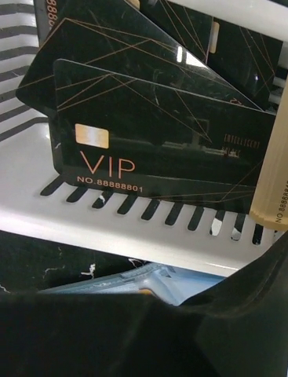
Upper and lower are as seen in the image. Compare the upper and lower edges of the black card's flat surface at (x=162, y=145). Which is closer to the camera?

Upper.

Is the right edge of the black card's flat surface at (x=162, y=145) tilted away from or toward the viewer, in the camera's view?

Toward.

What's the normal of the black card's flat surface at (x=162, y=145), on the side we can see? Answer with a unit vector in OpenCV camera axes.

[-0.28, 0.54, -0.79]

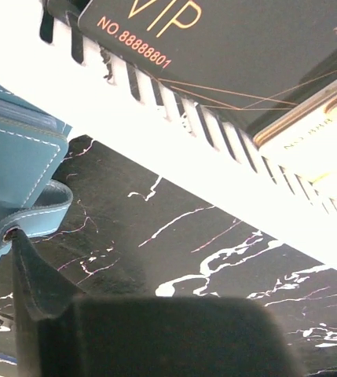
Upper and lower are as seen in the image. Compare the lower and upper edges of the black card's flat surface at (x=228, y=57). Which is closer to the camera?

Upper.

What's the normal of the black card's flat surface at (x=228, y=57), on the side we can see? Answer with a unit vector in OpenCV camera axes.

[0.31, 0.78, -0.54]

